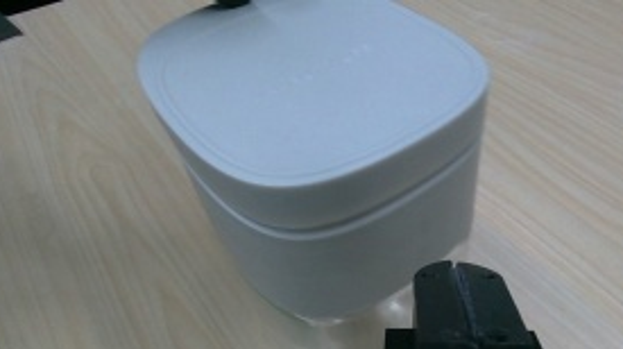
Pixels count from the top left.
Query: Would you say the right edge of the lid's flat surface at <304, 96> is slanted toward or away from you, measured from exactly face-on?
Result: Toward me
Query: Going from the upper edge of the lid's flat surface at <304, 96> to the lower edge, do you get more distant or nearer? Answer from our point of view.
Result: Nearer
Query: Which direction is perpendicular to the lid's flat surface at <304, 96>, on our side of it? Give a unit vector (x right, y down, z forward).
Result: [-0.15, -0.72, -0.68]
